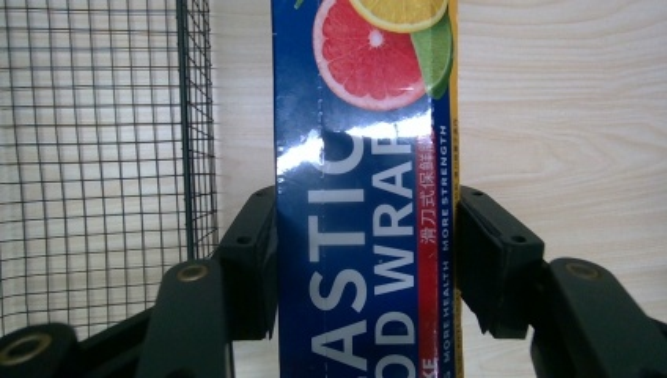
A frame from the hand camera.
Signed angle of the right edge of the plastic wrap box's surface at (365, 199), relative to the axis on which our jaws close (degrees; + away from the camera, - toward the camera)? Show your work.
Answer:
Normal (right, down, forward): [-0.02, -0.02, -1.00]
Line between the fingertips: [1.00, 0.00, 0.00]
Result: -1
